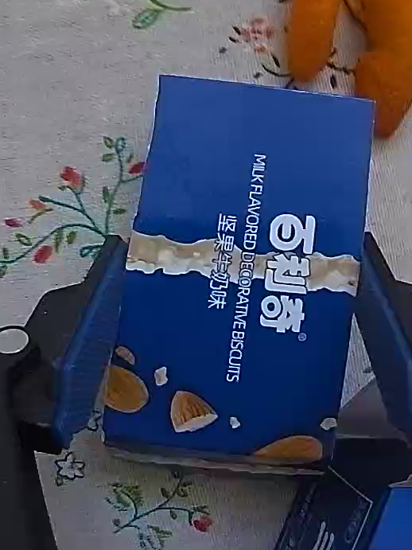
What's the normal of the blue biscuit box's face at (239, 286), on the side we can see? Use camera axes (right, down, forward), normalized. (-0.05, 0.01, -1.00)
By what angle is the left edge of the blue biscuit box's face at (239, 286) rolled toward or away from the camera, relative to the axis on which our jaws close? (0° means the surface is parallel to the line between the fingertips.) 0°
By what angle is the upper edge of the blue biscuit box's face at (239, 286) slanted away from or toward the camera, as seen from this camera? Toward the camera by 2°
